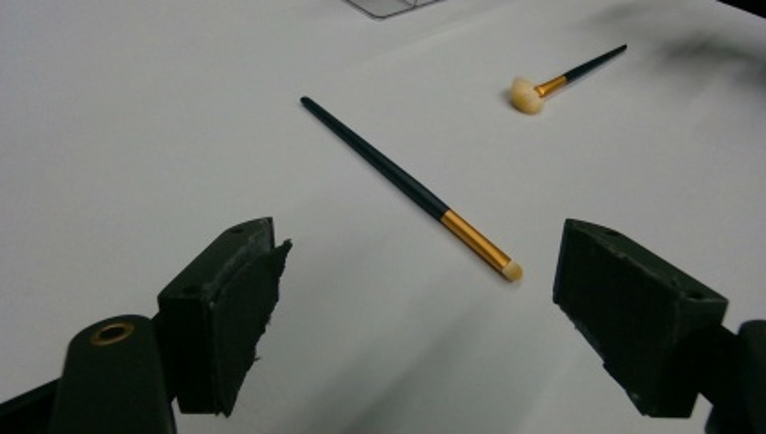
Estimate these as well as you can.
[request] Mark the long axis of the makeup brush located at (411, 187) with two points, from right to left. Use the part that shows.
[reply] (519, 277) and (302, 98)
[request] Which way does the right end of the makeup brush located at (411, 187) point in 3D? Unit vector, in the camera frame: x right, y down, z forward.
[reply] [0.69, 0.62, -0.39]
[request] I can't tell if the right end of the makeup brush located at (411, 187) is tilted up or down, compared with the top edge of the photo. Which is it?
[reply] down
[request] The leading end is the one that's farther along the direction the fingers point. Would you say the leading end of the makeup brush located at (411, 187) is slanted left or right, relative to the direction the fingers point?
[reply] left
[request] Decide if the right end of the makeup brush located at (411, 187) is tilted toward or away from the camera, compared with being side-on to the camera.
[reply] toward
